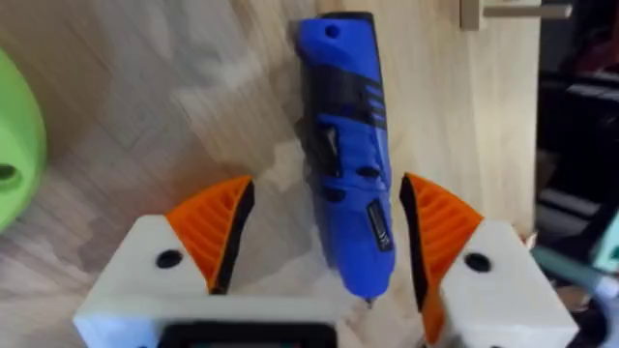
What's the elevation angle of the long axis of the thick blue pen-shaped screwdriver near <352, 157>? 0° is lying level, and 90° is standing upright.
5 degrees
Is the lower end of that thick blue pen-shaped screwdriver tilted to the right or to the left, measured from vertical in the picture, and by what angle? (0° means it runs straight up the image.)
to the right by 6 degrees
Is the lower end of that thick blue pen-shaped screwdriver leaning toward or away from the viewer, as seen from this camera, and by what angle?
away from the viewer by 29 degrees
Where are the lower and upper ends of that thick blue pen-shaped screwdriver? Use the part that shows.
<368, 301> and <336, 12>
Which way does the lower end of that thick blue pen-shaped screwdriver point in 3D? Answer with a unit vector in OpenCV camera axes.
x=0.15, y=0.88, z=0.45
